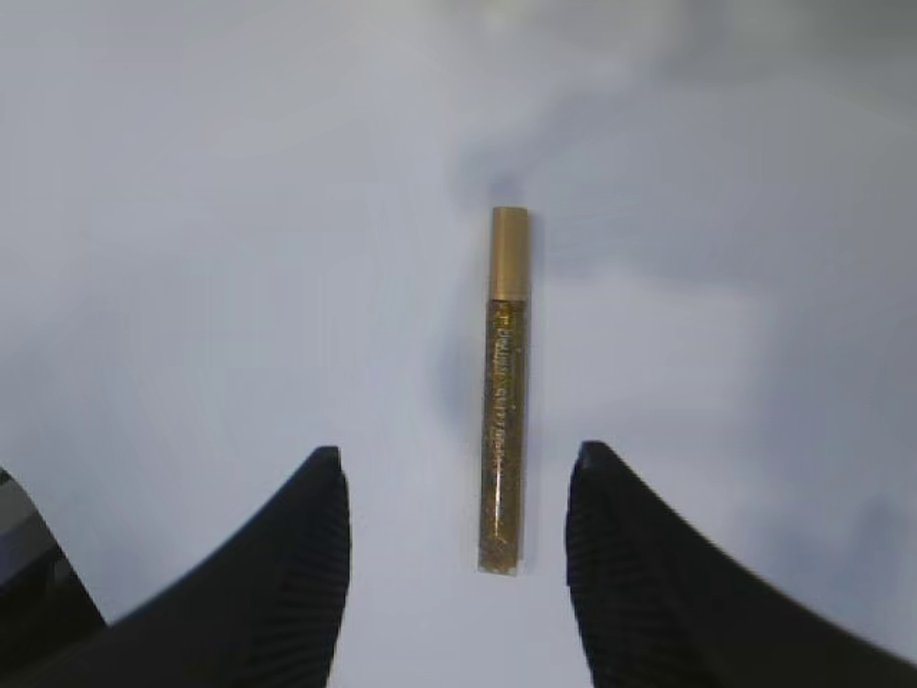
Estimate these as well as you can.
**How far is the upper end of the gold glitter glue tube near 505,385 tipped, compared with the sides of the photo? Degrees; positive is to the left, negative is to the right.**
-2

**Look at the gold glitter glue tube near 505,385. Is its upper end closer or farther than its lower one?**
closer

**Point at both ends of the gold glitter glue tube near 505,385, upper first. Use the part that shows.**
511,208 and 500,573

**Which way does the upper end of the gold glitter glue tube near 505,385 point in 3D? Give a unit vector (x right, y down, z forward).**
(0.03, -1.00, -0.09)

